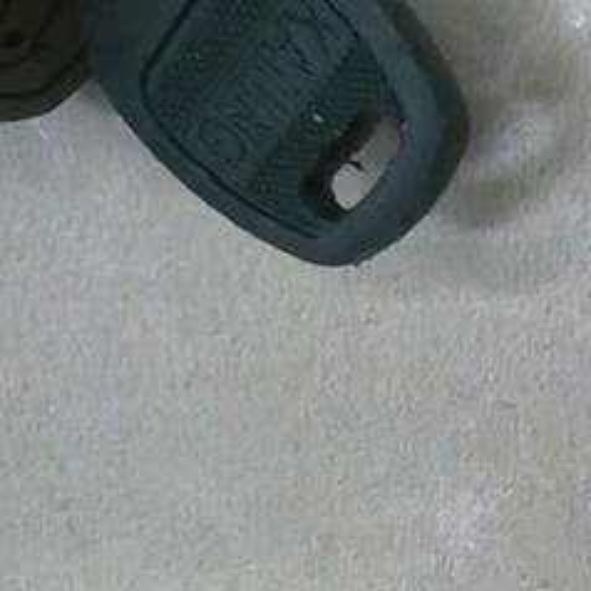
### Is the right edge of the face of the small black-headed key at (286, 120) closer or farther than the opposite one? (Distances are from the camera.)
Closer

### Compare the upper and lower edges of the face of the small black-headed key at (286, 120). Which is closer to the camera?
The upper edge

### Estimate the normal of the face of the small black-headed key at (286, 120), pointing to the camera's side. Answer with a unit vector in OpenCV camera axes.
(-0.54, 0.28, -0.80)

